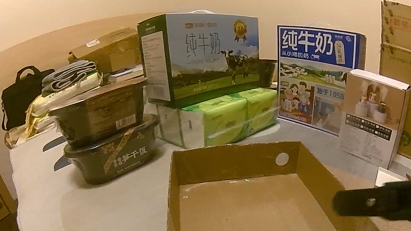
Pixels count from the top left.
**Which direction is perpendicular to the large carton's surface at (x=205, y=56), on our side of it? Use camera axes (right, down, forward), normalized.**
(0.64, 0.18, -0.75)

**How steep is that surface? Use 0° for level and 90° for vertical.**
89°

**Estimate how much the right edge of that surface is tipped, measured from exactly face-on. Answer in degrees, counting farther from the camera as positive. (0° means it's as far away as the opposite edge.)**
40

